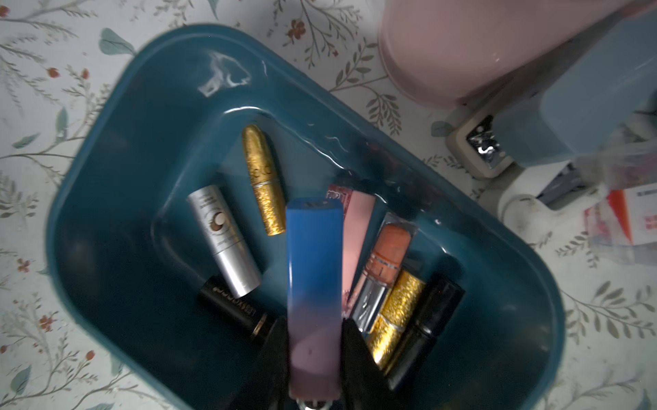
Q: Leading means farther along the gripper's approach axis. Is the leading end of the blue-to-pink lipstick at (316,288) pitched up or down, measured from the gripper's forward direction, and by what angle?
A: up by 68°
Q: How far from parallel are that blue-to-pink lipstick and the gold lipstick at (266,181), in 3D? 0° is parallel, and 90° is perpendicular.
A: 15°
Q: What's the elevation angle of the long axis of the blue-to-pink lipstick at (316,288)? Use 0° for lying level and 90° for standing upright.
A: 1°
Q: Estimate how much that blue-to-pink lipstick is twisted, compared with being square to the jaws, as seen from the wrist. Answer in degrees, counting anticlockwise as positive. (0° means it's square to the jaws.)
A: 1
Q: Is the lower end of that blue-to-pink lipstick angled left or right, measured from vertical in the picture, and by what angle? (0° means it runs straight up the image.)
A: 0°
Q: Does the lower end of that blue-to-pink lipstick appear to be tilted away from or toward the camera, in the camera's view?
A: away from the camera
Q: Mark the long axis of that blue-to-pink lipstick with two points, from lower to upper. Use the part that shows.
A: (316,402) and (315,198)
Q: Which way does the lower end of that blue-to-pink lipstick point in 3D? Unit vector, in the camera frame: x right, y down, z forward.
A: x=0.00, y=1.00, z=0.09
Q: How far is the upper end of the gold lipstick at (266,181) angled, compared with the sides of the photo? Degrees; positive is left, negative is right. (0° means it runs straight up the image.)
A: 15
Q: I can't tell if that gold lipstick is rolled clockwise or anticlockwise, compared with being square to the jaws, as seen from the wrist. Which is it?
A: anticlockwise
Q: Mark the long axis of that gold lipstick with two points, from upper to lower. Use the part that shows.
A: (250,125) and (280,234)
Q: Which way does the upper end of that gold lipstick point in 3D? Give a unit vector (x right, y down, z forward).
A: x=-0.27, y=-0.96, z=-0.09
